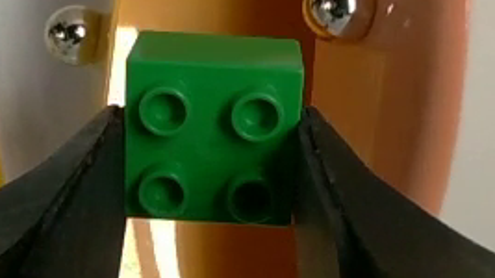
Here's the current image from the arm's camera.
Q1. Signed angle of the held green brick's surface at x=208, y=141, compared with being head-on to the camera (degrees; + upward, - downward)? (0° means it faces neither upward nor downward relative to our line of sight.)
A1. -23

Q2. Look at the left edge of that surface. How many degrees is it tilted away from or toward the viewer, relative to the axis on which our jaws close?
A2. toward by 2°

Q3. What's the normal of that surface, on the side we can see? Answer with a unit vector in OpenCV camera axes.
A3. x=0.04, y=0.38, z=-0.92

